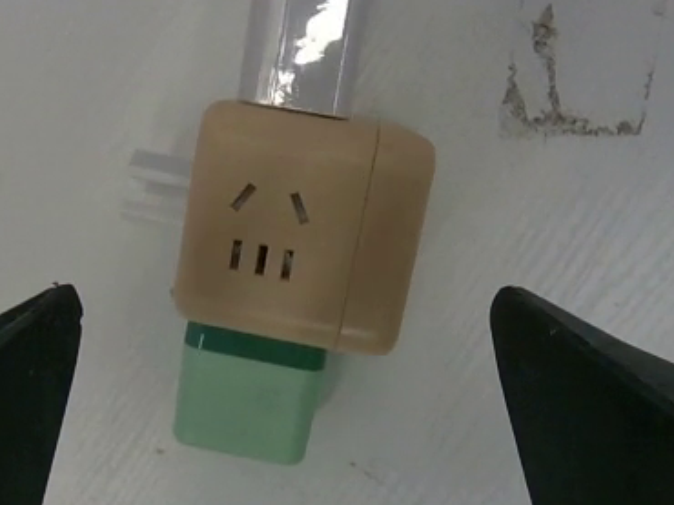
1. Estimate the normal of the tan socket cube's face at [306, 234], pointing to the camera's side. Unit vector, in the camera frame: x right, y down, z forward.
x=-0.02, y=0.23, z=-0.97
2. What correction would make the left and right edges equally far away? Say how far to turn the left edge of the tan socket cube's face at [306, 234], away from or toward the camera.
Turn it toward the camera by 4°
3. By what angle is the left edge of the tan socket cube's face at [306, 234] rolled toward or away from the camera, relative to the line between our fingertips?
Away from the camera by 5°
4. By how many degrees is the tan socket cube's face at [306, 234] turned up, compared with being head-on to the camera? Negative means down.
-12
